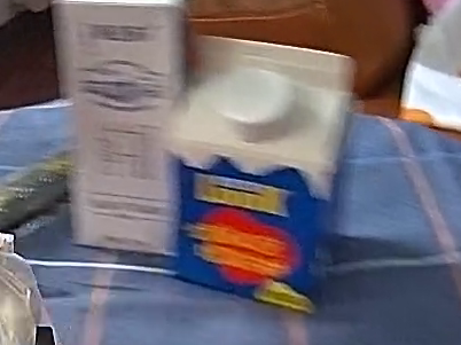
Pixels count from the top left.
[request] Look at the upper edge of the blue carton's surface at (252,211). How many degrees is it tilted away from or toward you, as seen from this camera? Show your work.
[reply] Normal (right, down, forward): x=-0.29, y=0.42, z=-0.86
Result: 29° toward me
